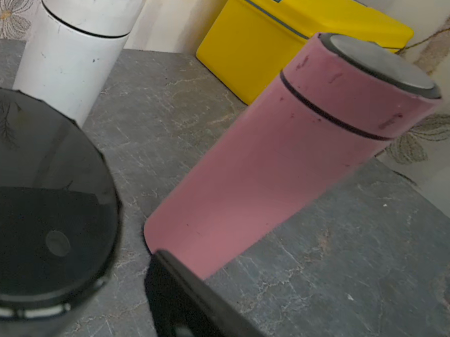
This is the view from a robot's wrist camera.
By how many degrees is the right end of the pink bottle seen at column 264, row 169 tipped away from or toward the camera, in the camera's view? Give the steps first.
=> Ends: right column 385, row 48; left column 166, row 266
Axis, left to right (right, down, forward): (0.53, -0.66, -0.53)
Result: 33 degrees toward
